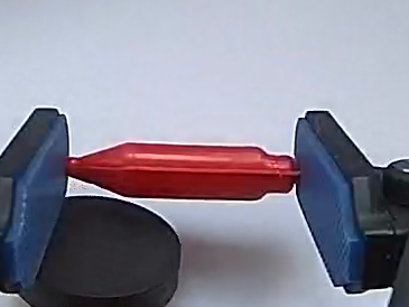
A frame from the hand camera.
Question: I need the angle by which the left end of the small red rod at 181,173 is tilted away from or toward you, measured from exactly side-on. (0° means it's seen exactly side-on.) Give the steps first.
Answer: Ends: left 66,168; right 297,174
Axis, right to left (right, down, forward): [-1.00, -0.02, 0.06]
Result: 5 degrees away

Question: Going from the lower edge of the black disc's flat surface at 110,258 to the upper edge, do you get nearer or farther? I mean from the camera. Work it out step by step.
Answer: Normal (right, down, forward): [0.16, -0.78, -0.60]
Result: farther

